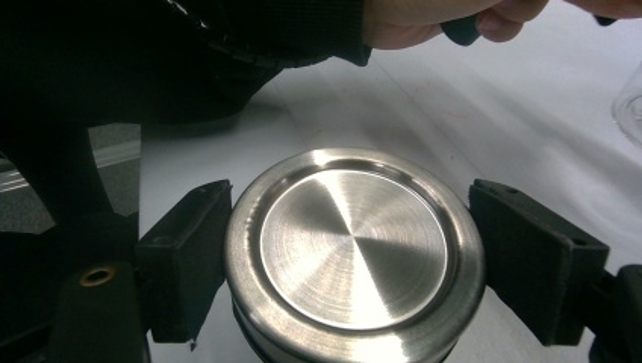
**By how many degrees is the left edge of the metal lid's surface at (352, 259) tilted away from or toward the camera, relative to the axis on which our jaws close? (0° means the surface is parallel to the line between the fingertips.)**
1° toward

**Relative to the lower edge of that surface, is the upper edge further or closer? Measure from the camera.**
further

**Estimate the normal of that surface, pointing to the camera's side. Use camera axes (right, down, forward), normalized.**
x=0.02, y=-0.62, z=-0.79

